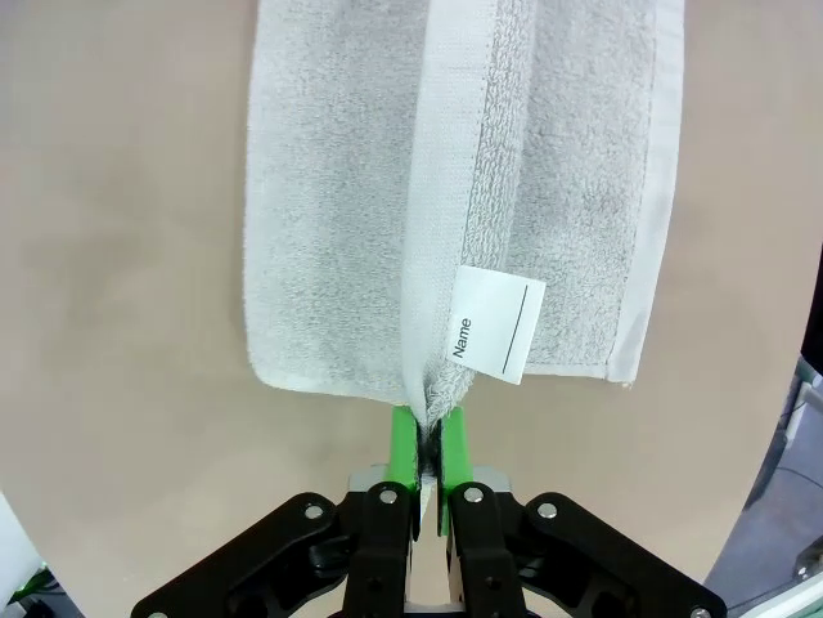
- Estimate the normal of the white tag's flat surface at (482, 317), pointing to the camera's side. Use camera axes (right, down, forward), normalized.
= (-0.21, -0.14, -0.97)
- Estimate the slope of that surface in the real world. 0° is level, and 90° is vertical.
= 31 degrees.
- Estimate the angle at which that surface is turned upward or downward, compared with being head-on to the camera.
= 7 degrees upward.
